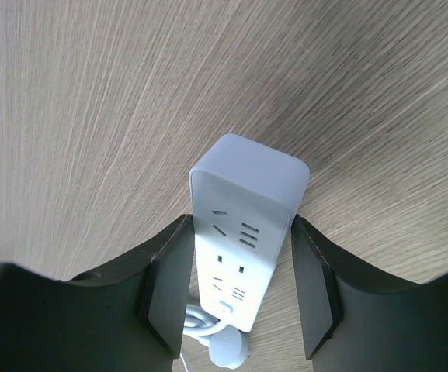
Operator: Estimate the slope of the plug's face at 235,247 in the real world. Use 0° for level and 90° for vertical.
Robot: 13 deg
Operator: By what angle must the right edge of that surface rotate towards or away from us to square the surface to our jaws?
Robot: turn it away from us by 22 deg
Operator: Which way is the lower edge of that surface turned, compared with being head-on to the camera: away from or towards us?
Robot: away from us
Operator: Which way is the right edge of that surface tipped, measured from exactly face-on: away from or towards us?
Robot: towards us
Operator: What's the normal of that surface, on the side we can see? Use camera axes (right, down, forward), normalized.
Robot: x=-0.44, y=0.61, z=-0.66
